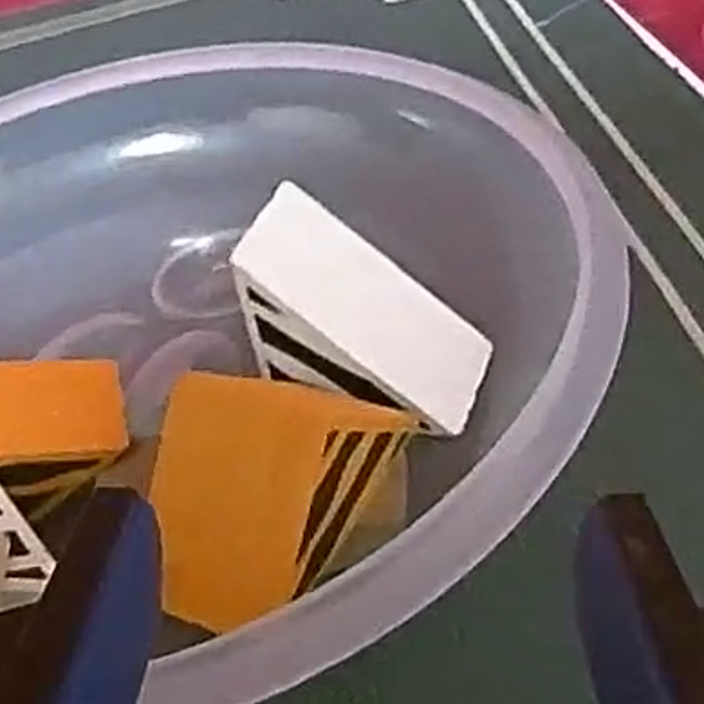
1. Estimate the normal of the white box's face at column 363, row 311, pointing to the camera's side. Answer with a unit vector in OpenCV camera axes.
x=0.53, y=-0.44, z=-0.72
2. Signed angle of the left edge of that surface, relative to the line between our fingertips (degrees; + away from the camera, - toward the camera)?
-32
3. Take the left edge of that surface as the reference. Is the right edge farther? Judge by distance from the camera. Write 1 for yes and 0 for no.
1
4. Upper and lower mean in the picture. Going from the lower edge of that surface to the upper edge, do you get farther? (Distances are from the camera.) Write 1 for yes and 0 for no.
1
